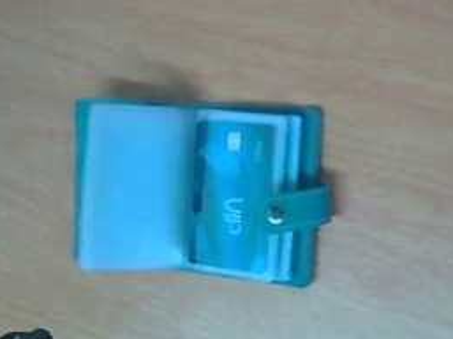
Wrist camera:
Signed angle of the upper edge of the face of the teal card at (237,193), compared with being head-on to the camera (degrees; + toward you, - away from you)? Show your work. Normal (right, down, forward): x=-0.53, y=0.00, z=-0.85
Result: 2
